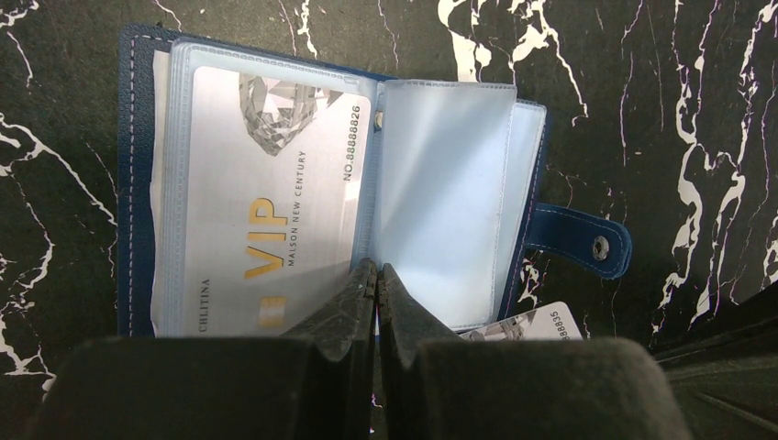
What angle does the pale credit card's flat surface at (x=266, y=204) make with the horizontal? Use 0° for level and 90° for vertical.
2°
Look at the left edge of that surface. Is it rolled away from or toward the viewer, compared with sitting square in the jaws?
toward
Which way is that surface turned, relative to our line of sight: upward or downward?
down
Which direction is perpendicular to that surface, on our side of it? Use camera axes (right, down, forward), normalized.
(0.36, 0.24, -0.90)
